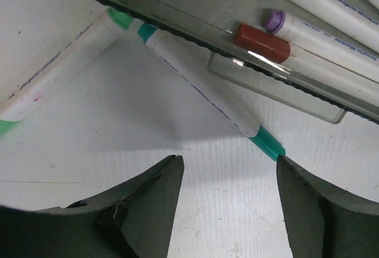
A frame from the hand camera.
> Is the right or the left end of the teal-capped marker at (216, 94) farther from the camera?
Right
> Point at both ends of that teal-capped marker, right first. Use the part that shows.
(282, 157) and (142, 25)
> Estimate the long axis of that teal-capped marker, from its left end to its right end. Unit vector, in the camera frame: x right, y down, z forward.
(0.75, 0.63, 0.21)
